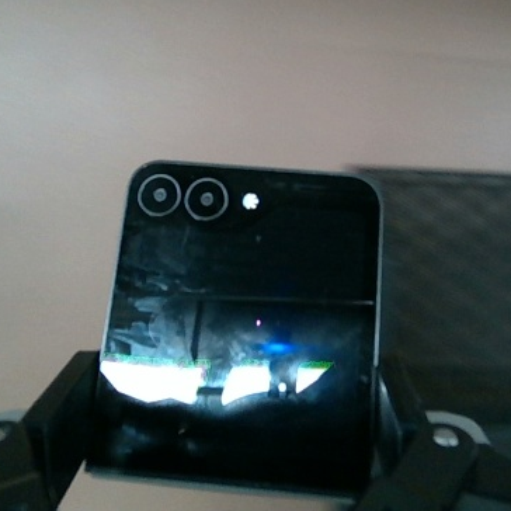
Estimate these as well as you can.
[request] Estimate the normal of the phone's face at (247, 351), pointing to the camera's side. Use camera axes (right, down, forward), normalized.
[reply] (-0.08, 0.08, -0.99)
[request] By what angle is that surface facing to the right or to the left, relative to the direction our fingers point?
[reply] left by 3 degrees
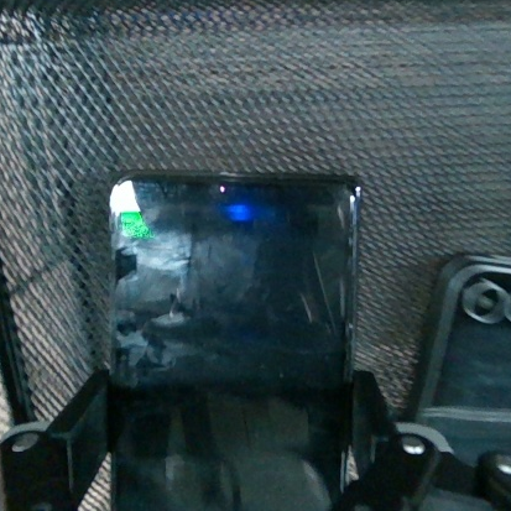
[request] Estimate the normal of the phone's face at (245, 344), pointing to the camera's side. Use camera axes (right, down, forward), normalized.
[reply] (-0.01, 0.18, -0.98)
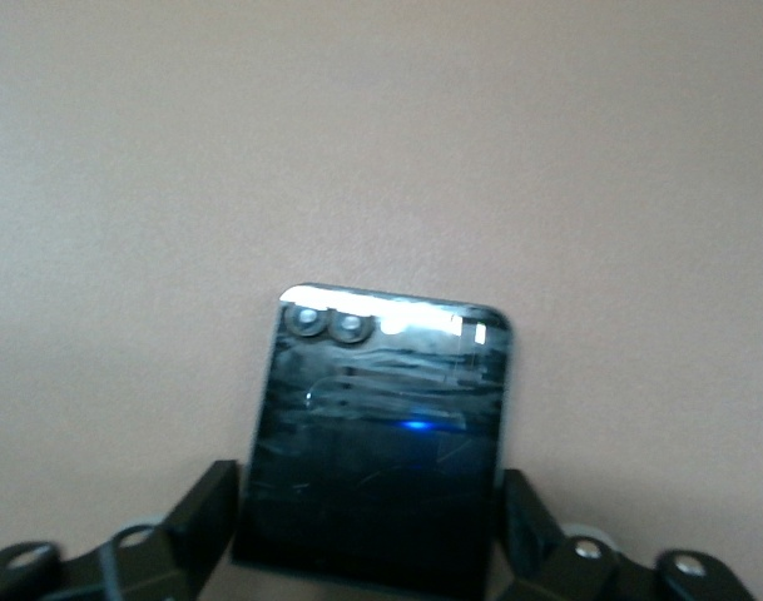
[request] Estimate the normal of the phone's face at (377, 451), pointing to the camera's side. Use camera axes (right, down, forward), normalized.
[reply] (-0.10, -0.21, -0.97)
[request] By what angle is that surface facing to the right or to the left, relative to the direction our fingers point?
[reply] left by 3 degrees
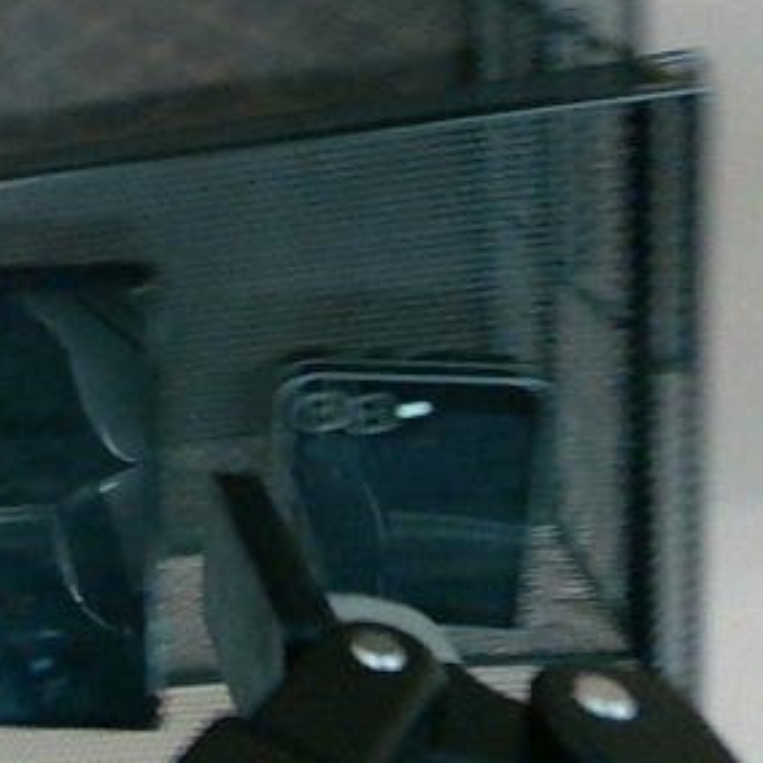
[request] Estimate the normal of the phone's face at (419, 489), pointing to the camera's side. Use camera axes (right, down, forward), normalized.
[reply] (0.20, 0.49, -0.85)
